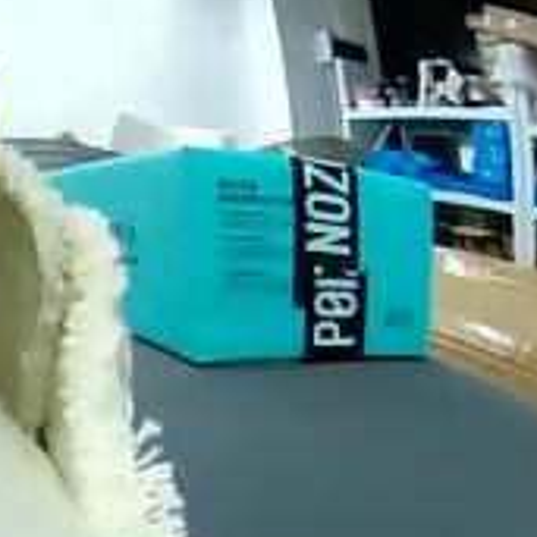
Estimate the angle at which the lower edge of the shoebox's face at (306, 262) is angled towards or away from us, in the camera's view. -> 8° away
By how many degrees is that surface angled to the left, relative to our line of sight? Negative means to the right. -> -38
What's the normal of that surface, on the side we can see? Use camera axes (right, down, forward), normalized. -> [0.57, 0.11, -0.81]
